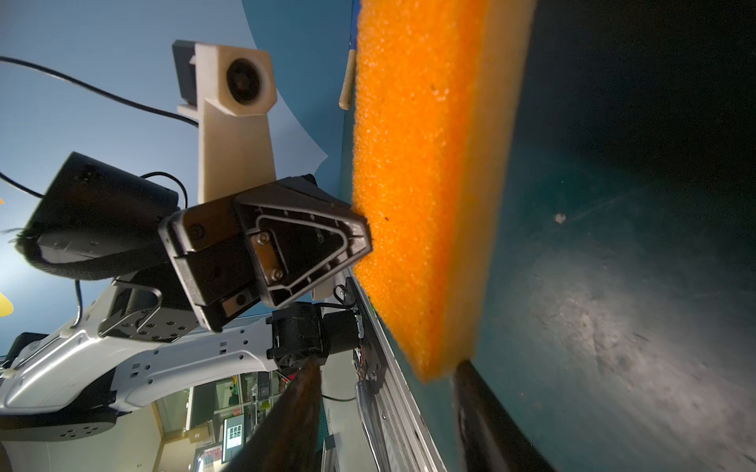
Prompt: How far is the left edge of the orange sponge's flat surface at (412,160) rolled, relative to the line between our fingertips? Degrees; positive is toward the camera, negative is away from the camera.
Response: -60

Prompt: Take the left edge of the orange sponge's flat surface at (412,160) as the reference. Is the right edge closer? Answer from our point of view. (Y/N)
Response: Y

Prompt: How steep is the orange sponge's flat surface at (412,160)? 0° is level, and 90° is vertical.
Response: 8°

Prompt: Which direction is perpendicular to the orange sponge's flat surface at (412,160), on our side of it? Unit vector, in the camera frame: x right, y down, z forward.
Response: x=-0.87, y=0.16, z=-0.47

